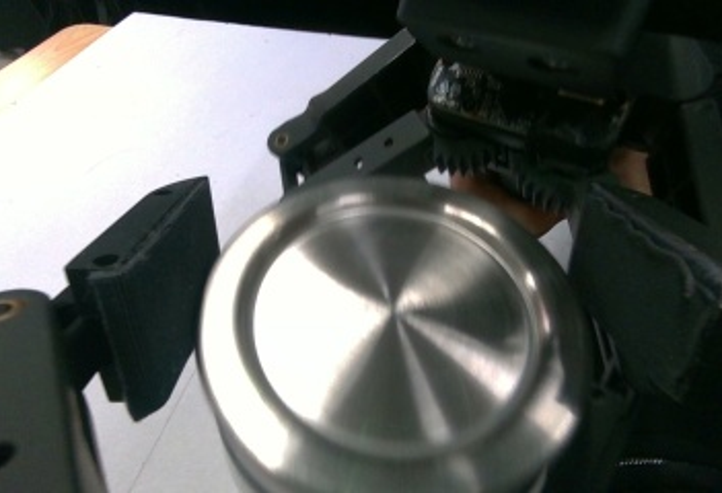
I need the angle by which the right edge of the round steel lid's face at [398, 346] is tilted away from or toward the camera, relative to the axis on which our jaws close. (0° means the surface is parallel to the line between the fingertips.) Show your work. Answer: Normal (right, down, forward): (-0.01, -0.50, -0.87)
Line between the fingertips: (1.00, 0.00, -0.02)
Result: 0°
